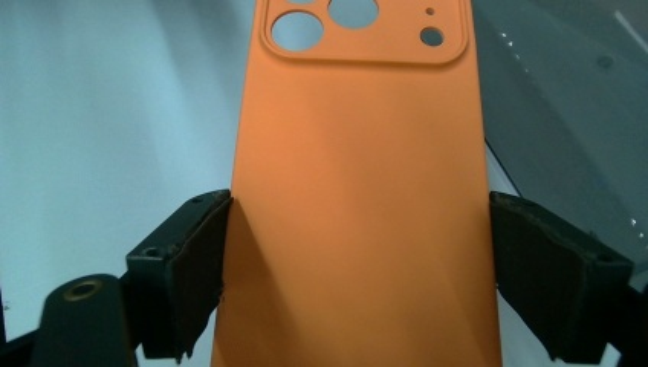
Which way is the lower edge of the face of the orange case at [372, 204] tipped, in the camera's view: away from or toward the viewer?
Toward
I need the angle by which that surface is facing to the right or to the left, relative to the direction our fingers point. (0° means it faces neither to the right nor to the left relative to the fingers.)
3 degrees left
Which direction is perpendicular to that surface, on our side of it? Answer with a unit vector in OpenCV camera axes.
(-0.03, -0.23, -0.97)
